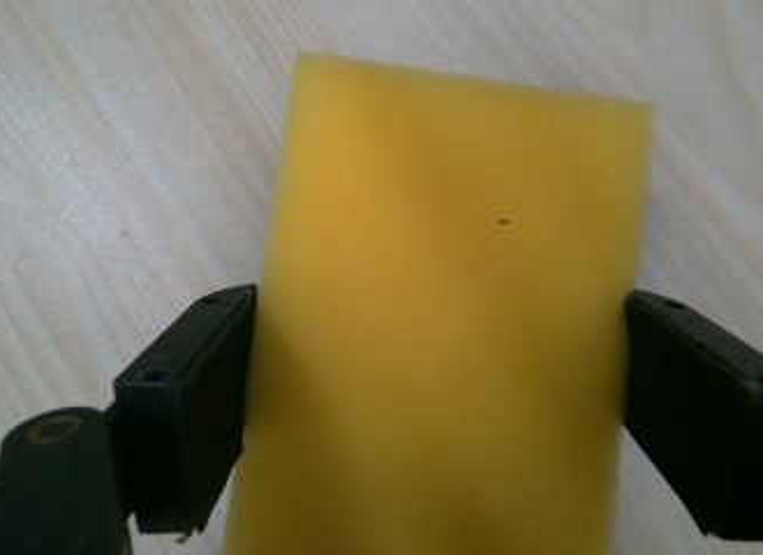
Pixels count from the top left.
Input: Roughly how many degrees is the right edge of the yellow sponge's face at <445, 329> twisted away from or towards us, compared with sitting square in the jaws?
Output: Away from us by 1 degree
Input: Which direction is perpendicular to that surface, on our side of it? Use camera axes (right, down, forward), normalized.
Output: x=0.02, y=-0.06, z=-1.00
